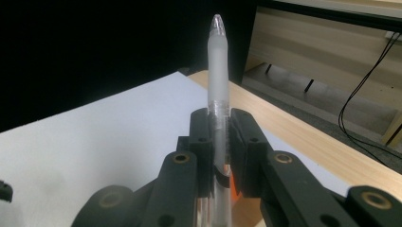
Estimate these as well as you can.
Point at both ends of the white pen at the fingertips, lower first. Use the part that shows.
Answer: (222, 226) and (216, 14)
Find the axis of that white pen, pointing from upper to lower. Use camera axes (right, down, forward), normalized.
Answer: x=0.01, y=0.98, z=-0.22
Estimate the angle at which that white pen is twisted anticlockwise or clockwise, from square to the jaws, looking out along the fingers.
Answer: anticlockwise by 1°
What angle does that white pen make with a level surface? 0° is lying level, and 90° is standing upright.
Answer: 39°
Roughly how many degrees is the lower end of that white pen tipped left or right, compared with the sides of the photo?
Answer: right by 2°
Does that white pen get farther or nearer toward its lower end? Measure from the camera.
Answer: nearer
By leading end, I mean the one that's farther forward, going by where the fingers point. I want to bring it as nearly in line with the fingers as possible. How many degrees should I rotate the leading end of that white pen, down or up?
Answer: turn it down by 59°
